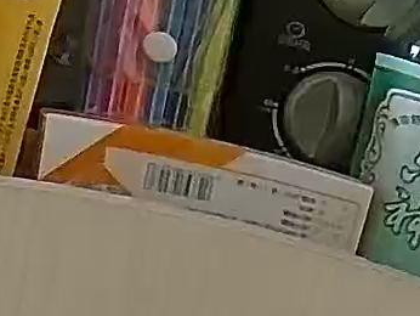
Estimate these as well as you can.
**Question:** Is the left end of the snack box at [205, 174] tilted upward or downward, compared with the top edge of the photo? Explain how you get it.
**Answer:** Ends: left [41, 142]; right [365, 220]
Result: up

